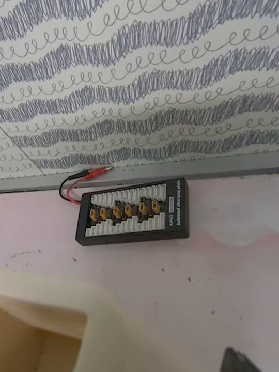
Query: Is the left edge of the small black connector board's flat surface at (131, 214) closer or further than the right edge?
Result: further
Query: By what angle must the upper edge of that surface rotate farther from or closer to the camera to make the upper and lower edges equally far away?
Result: turn it 30 degrees closer to the camera
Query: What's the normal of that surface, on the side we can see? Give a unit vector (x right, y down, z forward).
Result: [-0.36, -0.52, -0.78]
